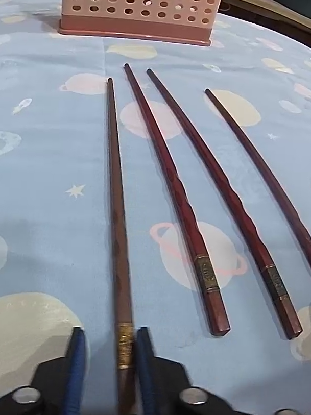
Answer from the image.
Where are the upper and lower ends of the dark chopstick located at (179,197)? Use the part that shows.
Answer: (124,64) and (222,335)
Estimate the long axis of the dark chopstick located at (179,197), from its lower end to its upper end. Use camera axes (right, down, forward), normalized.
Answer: (-0.23, -0.78, 0.58)
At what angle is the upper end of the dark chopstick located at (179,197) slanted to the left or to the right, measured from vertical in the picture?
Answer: to the left by 20 degrees
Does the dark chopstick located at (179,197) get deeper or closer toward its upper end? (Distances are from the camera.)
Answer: deeper
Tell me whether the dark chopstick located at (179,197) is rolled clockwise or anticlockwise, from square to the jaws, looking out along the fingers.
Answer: anticlockwise
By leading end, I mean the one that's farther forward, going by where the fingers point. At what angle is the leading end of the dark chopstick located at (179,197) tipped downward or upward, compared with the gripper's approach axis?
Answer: upward by 45 degrees
